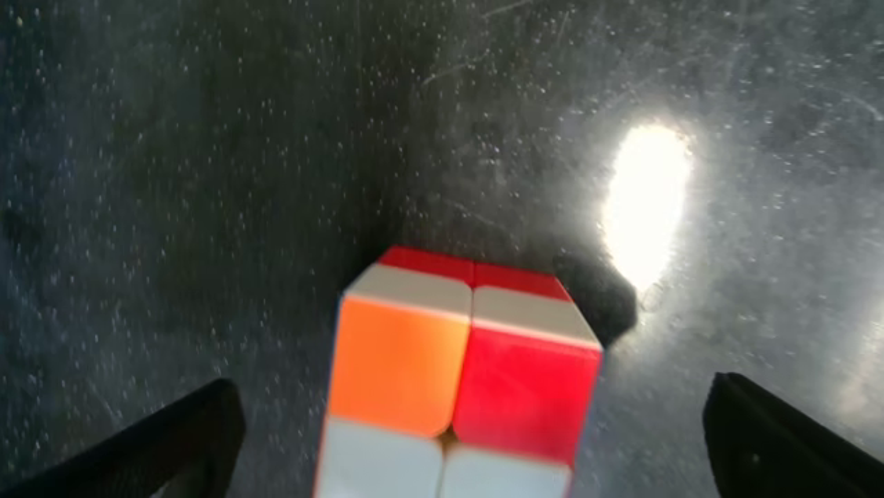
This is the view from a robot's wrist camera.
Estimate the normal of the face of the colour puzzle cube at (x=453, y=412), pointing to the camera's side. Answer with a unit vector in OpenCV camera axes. (-0.08, 0.17, -0.98)
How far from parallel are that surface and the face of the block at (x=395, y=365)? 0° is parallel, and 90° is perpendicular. 0 deg
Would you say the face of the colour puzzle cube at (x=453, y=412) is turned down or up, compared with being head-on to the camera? down
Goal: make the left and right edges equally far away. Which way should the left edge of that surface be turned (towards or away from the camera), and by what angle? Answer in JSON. {"turn": "towards", "degrees": 4}
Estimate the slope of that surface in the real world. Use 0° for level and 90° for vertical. 1 deg
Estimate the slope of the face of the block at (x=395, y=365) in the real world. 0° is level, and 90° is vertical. 1 deg
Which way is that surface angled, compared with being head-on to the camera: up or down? down
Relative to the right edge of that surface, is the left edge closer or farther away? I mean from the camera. farther away
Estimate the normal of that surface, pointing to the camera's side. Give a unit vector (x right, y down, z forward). (-0.08, 0.16, -0.98)
